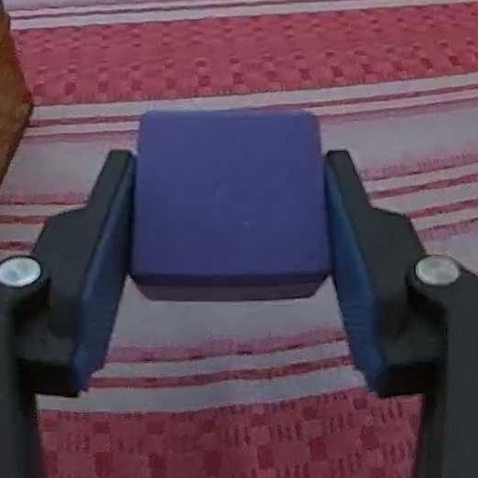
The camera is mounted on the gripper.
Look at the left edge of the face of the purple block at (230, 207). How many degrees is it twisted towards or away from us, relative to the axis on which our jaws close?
Towards us by 1 deg
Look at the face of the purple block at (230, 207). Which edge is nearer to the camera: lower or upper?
The lower edge
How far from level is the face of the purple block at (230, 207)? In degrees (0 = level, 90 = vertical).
16 deg
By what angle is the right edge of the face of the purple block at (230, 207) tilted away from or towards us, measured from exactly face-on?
Away from us by 2 deg
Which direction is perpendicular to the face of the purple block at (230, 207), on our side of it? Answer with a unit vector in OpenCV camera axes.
x=0.05, y=-0.25, z=-0.97
